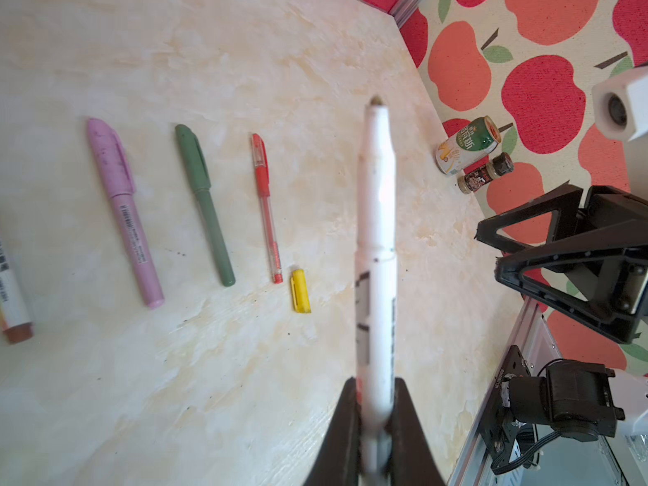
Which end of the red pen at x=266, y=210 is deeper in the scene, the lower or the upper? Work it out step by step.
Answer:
Ends: upper x=255, y=133; lower x=277, y=283
Axis, lower to upper (right, down, forward): (-0.19, -0.96, 0.20)
Result: Upper.
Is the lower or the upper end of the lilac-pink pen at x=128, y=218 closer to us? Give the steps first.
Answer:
Ends: upper x=99, y=118; lower x=154, y=308
Axis, lower to upper (right, down, forward): (-0.34, -0.93, 0.10)
Result: Lower.
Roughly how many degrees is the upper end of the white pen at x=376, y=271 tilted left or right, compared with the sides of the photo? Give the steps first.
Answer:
Ends: upper x=377, y=96; lower x=374, y=477
Result: 0 deg.
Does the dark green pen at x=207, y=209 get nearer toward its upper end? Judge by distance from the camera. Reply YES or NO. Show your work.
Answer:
Ends: upper x=183, y=124; lower x=229, y=285
Axis, lower to upper (right, down, forward): (-0.32, -0.94, 0.11)
Result: NO
